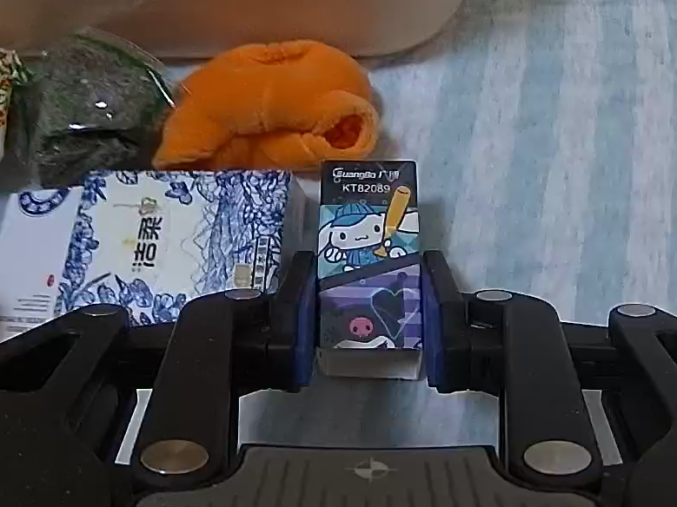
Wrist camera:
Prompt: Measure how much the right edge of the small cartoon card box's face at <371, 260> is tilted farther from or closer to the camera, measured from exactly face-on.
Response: 4 deg closer

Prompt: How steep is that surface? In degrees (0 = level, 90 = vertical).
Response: 5 deg

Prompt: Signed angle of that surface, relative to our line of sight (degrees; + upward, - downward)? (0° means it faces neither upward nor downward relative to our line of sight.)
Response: 27

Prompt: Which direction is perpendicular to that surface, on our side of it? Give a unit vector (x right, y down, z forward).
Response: x=-0.11, y=-0.47, z=-0.88

